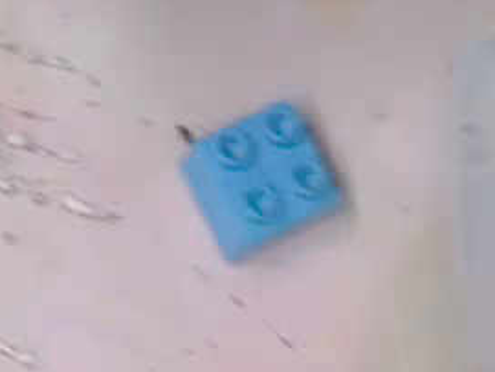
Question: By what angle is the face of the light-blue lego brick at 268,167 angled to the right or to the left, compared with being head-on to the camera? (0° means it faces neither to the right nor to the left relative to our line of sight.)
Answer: Right by 17 degrees.

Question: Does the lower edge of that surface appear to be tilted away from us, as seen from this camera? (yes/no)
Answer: No.

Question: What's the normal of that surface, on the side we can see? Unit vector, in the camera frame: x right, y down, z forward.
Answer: x=0.26, y=-0.26, z=-0.93

